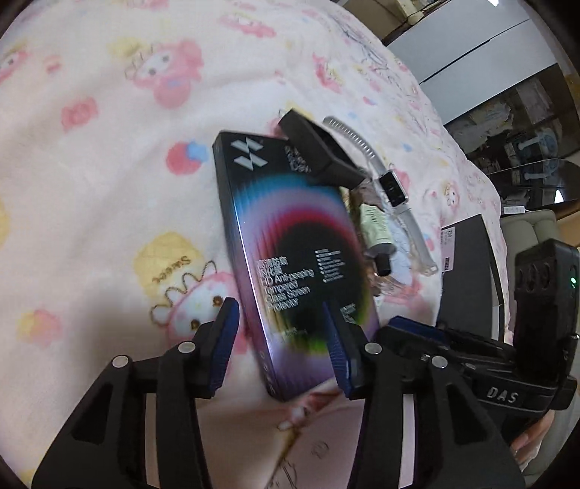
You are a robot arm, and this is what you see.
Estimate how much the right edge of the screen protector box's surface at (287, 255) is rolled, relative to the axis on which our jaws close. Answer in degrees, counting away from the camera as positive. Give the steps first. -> Normal (right, down, forward): (0.52, -0.25, -0.82)
Line between the fingertips: (1.00, 0.01, 0.06)
Result: 28
